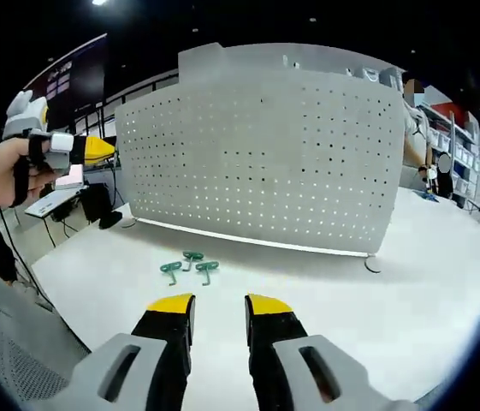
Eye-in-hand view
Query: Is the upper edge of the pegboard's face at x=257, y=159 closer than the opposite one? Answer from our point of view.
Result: Yes
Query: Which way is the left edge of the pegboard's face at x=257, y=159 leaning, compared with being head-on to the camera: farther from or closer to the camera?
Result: Farther
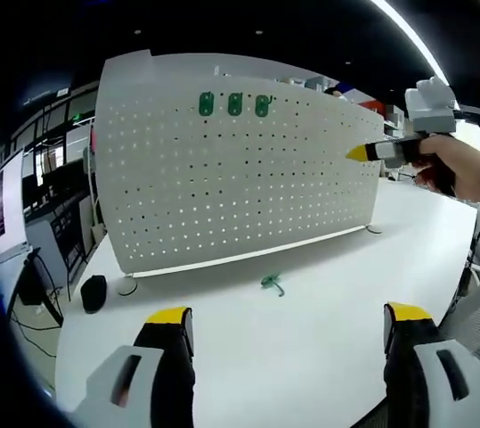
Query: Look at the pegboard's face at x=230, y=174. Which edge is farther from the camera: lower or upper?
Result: Lower
